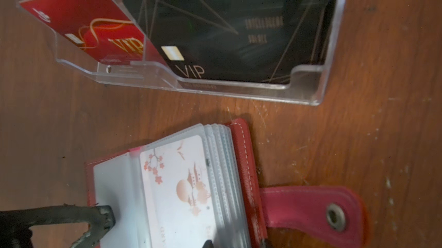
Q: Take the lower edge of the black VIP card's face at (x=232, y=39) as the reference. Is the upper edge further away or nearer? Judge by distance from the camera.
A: nearer
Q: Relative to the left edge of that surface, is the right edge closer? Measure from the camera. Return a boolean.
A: true
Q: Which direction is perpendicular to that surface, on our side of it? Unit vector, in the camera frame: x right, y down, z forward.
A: x=-0.37, y=0.83, z=-0.41
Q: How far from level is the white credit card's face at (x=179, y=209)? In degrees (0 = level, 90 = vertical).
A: 3°
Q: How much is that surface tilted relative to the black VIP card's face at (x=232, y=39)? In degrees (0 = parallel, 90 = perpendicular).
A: 63°
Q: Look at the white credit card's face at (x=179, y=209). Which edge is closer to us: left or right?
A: right
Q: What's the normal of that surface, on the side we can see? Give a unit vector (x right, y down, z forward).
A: x=-0.51, y=-0.10, z=-0.85
